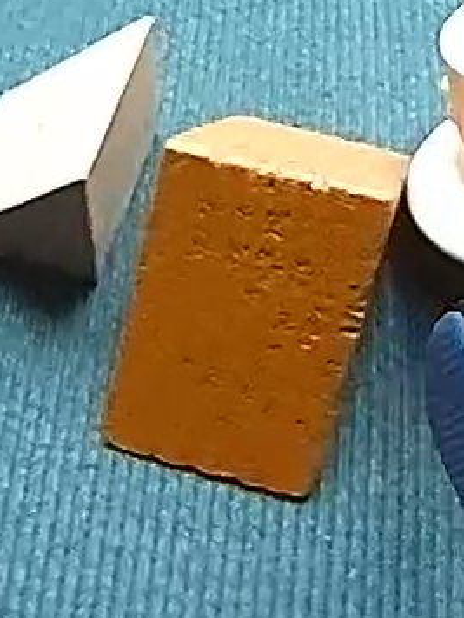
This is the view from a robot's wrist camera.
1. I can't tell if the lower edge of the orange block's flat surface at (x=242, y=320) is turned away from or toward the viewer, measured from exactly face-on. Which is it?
away
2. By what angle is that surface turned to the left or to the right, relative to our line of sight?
left by 11 degrees
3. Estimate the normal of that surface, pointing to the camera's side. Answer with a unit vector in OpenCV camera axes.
x=-0.19, y=0.25, z=-0.95
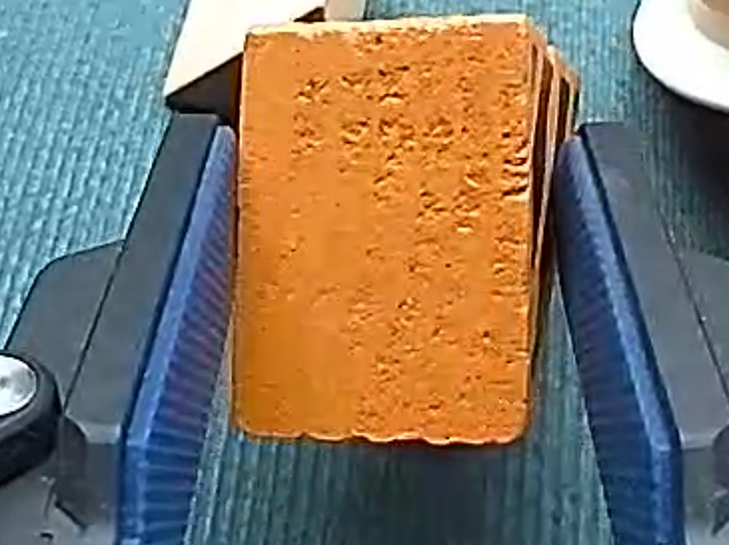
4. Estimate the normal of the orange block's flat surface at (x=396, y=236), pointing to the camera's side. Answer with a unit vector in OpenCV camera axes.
x=-0.20, y=0.08, z=-0.98
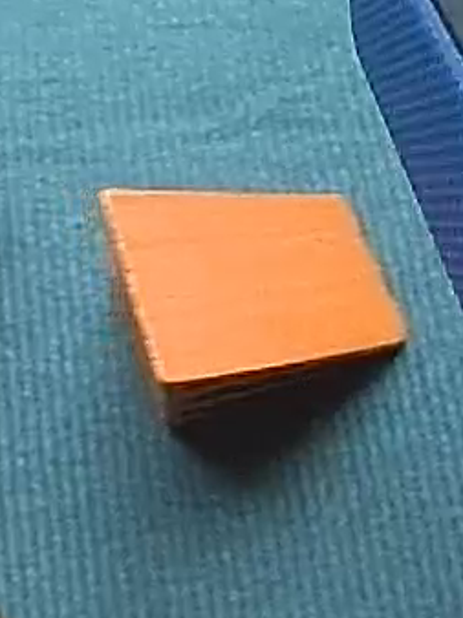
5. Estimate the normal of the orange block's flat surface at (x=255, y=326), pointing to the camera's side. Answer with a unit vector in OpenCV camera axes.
x=0.69, y=-0.42, z=-0.59
